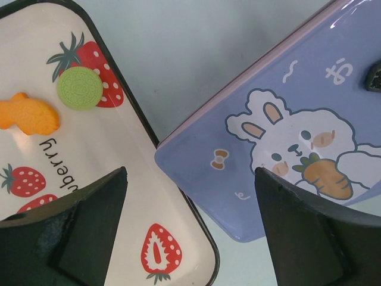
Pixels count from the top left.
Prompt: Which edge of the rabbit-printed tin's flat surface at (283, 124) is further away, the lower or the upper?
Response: the lower edge

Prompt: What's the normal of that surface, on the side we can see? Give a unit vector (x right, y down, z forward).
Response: (-0.25, 0.46, -0.85)

